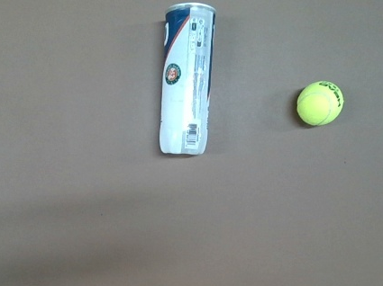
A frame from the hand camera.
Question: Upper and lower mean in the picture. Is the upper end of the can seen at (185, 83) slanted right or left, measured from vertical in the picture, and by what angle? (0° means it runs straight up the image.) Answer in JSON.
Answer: {"direction": "right", "degrees": 3}

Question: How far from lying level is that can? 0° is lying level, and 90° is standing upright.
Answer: 1 degree

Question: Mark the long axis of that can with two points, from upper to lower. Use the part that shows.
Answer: (189, 3) and (182, 154)

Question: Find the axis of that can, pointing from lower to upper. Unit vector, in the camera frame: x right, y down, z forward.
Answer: (0.05, -1.00, -0.02)

